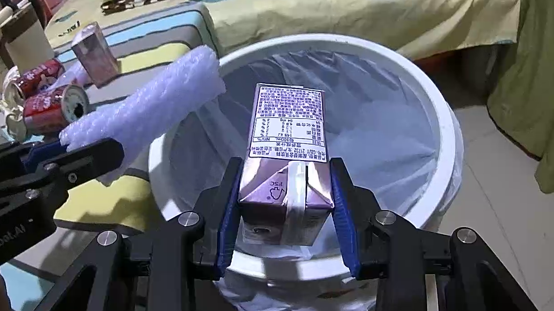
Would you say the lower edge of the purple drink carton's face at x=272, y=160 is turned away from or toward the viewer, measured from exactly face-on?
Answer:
toward
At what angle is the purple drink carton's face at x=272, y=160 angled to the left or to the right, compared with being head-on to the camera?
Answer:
left by 1 deg
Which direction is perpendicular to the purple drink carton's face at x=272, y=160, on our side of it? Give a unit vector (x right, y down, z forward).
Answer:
x=0.00, y=-0.57, z=-0.82
